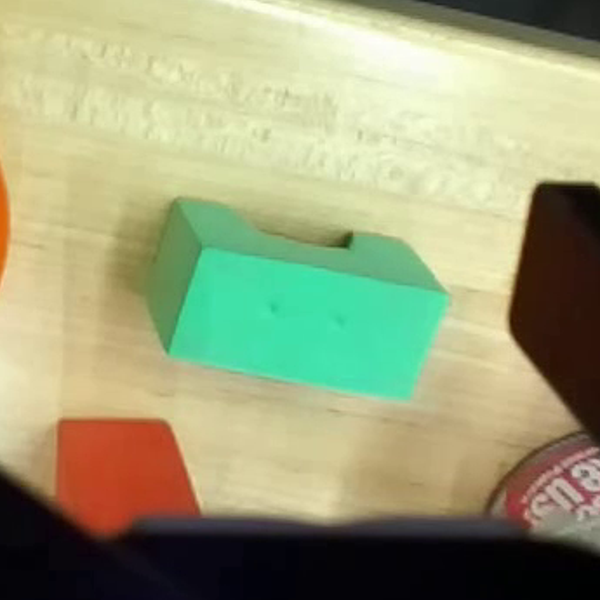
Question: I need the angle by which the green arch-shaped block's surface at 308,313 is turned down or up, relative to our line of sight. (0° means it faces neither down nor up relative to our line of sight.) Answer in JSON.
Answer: {"direction": "down", "degrees": 30}

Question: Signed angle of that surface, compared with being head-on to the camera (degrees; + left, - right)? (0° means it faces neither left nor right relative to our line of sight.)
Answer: -17

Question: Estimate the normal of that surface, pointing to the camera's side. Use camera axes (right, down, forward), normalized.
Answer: x=0.25, y=0.47, z=-0.85

